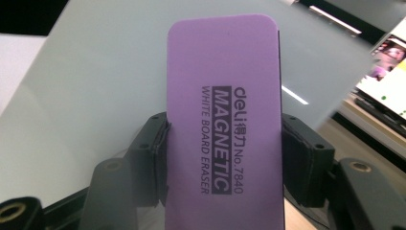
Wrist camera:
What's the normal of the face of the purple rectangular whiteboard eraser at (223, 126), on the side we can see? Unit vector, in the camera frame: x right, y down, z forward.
[-0.17, -0.04, -0.98]

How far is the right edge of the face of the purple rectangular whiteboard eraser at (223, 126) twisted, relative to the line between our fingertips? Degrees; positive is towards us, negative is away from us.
10

